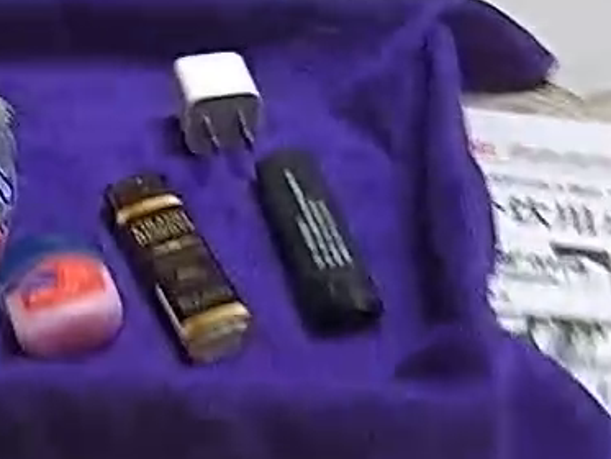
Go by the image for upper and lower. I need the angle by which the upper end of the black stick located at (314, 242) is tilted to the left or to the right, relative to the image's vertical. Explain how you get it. Ends: upper (276, 151); lower (352, 334)
Result: Left by 23 degrees
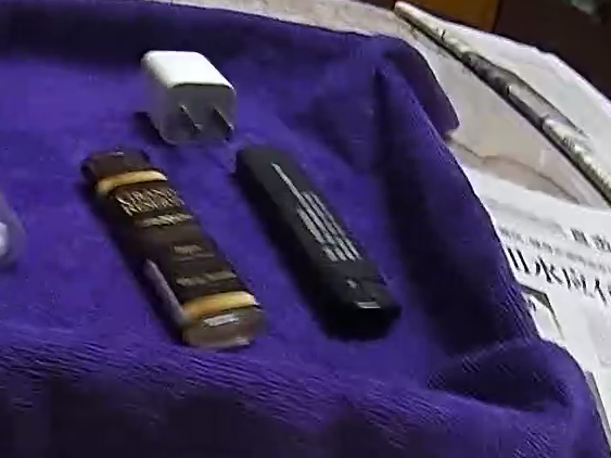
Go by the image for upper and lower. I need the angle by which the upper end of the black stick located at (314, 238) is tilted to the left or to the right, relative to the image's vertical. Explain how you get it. Ends: upper (247, 143); lower (374, 337)
Result: Left by 33 degrees
